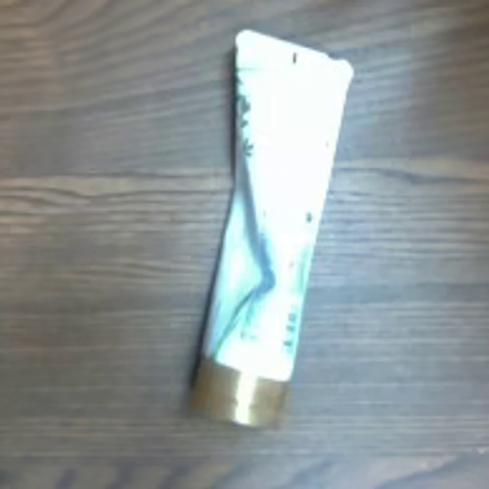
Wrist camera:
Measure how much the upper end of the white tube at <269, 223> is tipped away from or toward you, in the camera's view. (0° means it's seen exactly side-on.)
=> away from me by 10 degrees
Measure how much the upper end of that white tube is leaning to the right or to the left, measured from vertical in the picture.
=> to the right by 10 degrees
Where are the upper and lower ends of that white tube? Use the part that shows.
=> <301, 39> and <235, 421>
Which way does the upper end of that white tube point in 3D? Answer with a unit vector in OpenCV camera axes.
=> [0.19, -0.97, 0.14]
